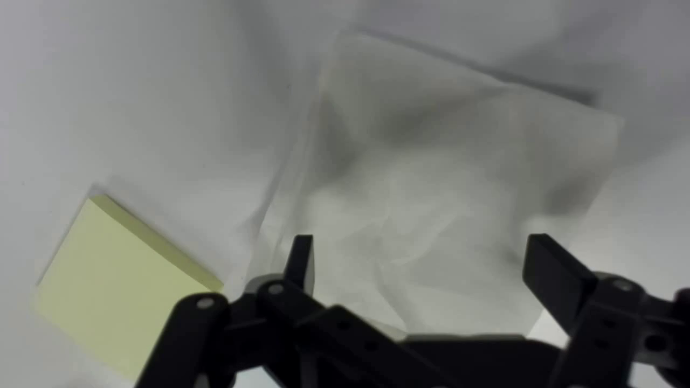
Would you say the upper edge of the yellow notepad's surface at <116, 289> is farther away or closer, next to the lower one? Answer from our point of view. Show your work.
Normal (right, down, forward): (-0.14, 0.26, -0.96)
Result: closer

